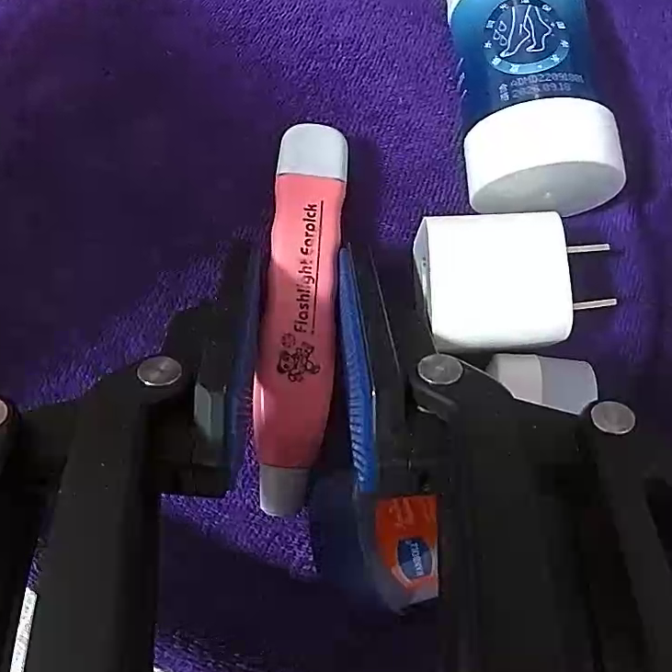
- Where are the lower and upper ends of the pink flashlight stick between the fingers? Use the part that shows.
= <279, 517> and <317, 124>
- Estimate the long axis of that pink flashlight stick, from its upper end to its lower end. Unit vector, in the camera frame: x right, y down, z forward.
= [-0.08, 0.99, -0.11]
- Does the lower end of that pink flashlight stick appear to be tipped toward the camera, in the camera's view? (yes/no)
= Yes.
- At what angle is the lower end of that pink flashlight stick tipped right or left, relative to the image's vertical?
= 6° left.
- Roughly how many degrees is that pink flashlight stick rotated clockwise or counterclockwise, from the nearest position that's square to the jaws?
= 7° clockwise.
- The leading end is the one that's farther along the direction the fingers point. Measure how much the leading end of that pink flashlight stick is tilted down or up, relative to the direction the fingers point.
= 47° up.
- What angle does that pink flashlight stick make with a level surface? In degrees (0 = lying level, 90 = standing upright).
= 1°.
